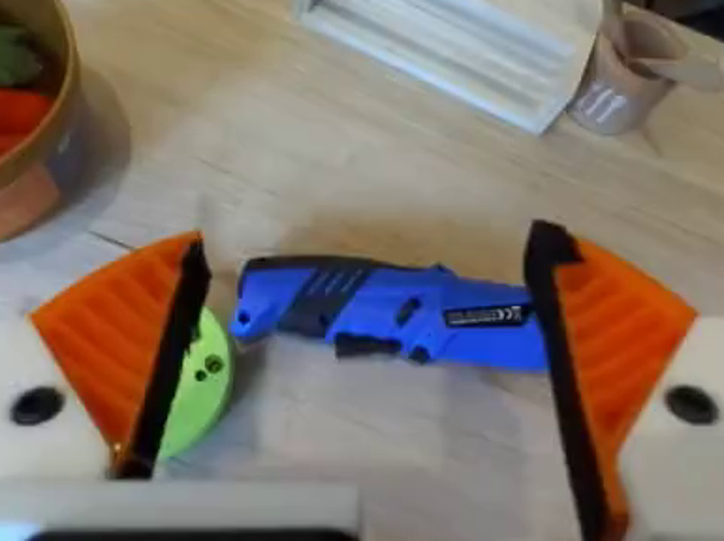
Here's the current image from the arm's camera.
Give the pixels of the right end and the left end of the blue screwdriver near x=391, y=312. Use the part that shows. x=551, y=335 and x=236, y=290
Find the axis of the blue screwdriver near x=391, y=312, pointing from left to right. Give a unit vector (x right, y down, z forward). (0.99, 0.14, -0.01)
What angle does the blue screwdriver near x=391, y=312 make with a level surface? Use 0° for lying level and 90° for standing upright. 9°
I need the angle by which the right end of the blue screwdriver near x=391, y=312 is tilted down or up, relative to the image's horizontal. 8° down
